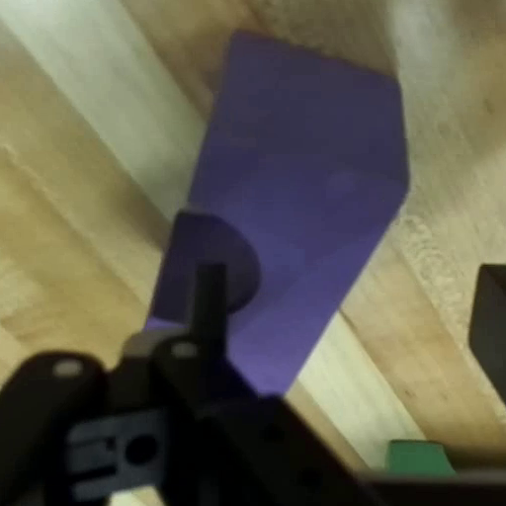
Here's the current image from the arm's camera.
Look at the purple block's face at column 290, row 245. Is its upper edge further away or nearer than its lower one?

Nearer

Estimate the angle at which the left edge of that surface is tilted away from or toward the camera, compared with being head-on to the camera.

Away by 7 degrees

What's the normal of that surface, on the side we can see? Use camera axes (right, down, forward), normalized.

x=-0.13, y=0.67, z=-0.73

